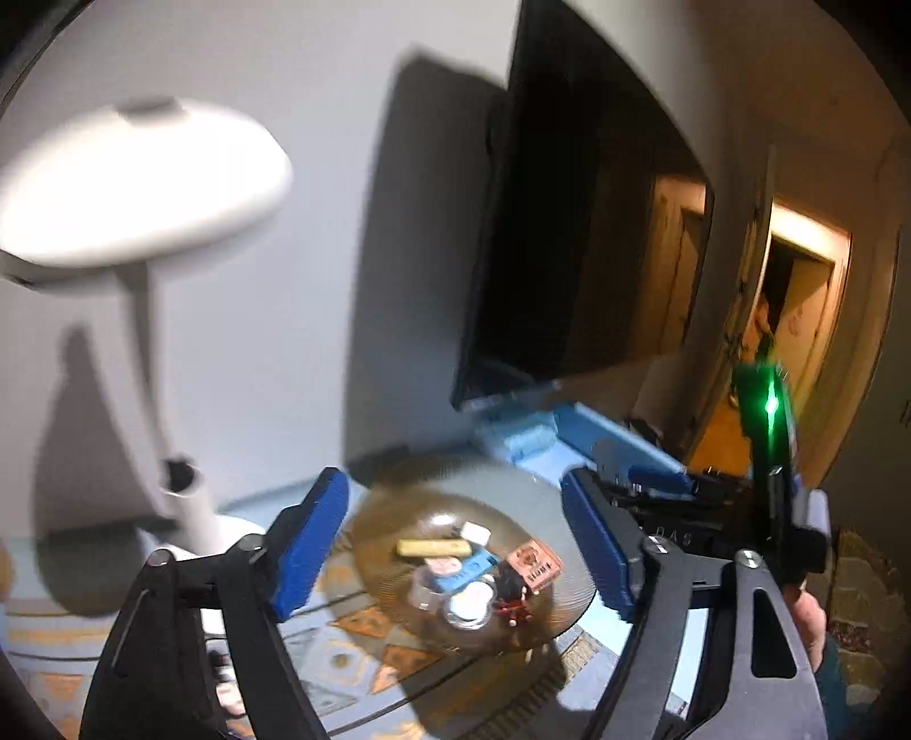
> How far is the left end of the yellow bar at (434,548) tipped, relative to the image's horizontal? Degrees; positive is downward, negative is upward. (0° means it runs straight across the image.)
0
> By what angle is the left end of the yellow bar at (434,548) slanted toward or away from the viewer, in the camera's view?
Toward by 5°.
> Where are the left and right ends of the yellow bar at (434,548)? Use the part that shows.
(397,547) and (471,547)
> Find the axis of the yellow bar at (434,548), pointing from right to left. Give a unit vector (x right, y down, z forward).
x=-0.99, y=-0.05, z=-0.14
